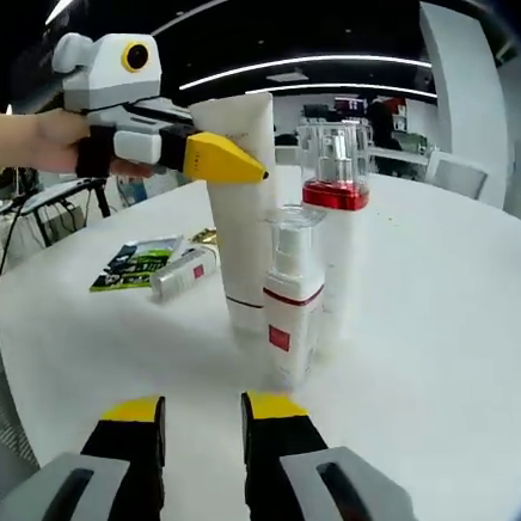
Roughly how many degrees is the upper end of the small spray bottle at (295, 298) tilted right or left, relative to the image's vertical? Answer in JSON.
{"direction": "right", "degrees": 3}
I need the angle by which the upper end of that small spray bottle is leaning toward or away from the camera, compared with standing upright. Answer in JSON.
{"direction": "away", "degrees": 7}
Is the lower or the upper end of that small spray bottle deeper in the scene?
The lower end.
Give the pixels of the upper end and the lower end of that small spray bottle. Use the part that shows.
(295, 206) and (286, 389)
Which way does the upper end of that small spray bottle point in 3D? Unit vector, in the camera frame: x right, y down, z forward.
(-0.04, -0.93, -0.38)
